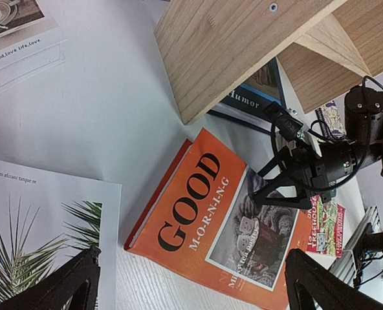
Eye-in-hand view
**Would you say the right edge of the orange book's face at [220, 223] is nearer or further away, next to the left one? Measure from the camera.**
further away

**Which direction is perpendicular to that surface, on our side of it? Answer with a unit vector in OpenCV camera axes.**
[0.45, -0.27, -0.85]

